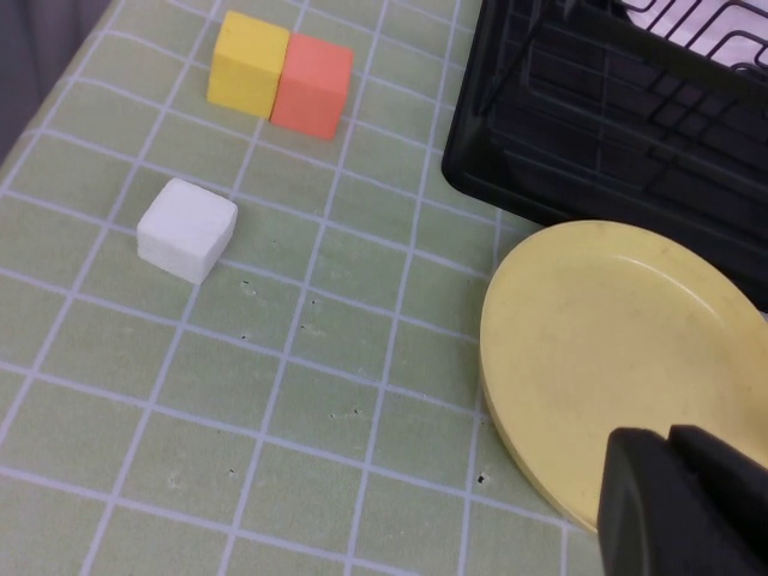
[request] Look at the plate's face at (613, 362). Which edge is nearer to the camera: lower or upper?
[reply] the lower edge
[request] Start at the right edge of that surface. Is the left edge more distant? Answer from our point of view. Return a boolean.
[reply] false
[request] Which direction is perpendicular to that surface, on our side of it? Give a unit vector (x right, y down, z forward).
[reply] (0.27, -0.52, -0.81)
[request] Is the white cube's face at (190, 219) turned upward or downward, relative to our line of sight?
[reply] upward
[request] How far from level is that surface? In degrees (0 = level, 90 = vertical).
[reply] 6 degrees
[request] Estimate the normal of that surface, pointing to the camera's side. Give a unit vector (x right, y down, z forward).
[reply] (0.22, -0.46, -0.86)
